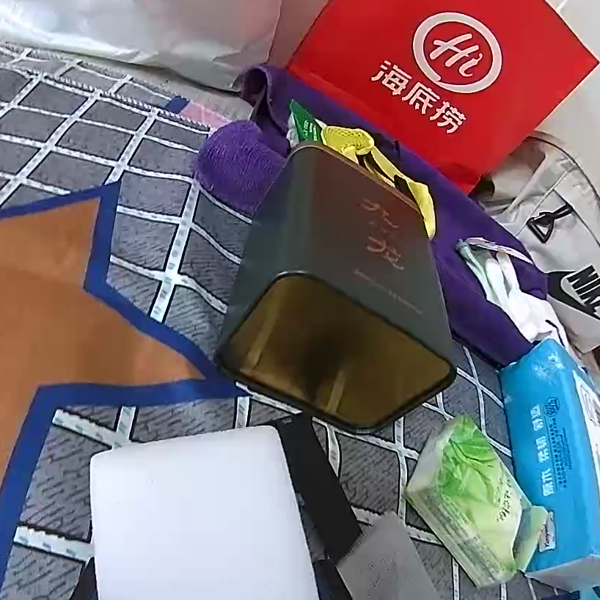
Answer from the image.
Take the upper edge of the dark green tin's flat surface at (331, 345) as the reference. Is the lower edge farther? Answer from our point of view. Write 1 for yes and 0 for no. 1
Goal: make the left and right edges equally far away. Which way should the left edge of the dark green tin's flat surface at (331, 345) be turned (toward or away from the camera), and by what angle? Turn it 5° toward the camera.
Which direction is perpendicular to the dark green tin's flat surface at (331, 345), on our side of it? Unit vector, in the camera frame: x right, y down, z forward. [-0.09, 0.66, -0.74]
